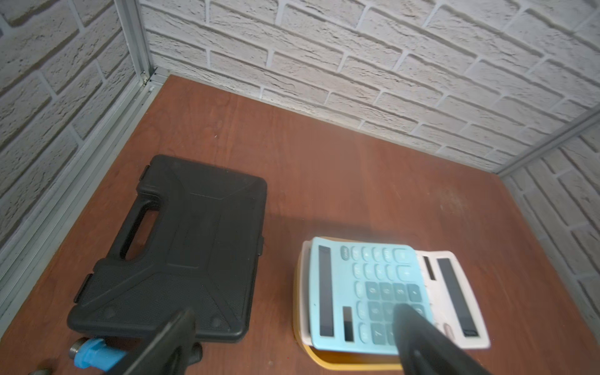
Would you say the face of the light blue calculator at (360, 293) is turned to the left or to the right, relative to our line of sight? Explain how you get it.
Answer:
Normal (right, down, forward): (0.10, -0.56, -0.82)
Result: right
